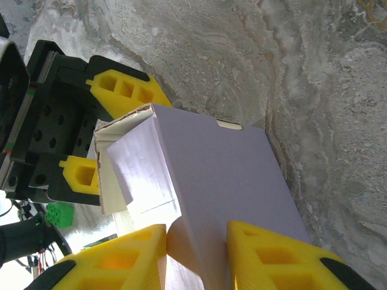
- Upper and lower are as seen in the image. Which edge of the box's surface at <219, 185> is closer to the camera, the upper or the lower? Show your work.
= Normal (right, down, forward): [0.76, -0.39, -0.52]
Result: lower
